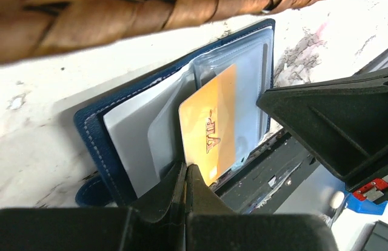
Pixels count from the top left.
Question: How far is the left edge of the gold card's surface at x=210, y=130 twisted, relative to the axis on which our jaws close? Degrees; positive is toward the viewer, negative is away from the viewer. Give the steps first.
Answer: Normal (right, down, forward): [0.75, 0.31, -0.59]
Line between the fingertips: [1.00, 0.00, -0.01]
Result: 49

